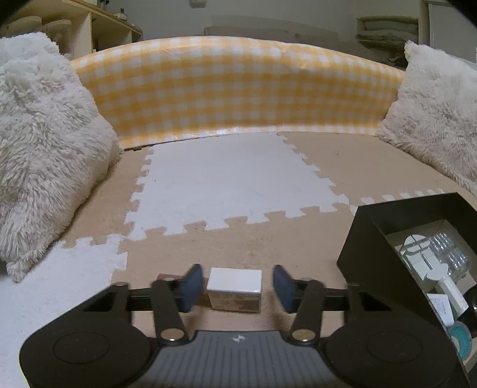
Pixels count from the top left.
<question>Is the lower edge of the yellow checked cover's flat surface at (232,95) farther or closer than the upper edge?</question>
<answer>farther</answer>
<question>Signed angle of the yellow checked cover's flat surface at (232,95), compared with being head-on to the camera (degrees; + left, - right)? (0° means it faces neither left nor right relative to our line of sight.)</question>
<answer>-10</answer>
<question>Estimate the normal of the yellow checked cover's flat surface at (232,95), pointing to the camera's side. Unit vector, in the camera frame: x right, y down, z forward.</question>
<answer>x=0.18, y=0.73, z=-0.66</answer>
